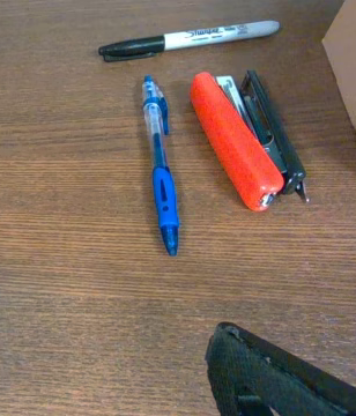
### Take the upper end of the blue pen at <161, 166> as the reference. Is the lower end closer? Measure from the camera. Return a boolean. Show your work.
Ends: lower <171, 256>; upper <150, 74>
Axis, upper to lower (right, down, forward): x=0.10, y=0.83, z=-0.55
Result: True

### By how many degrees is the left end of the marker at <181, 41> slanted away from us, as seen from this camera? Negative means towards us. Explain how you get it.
Ends: left <98, 54>; right <279, 24>
Axis, right to left (right, down, forward): x=-0.96, y=0.13, z=-0.25
Result: -18

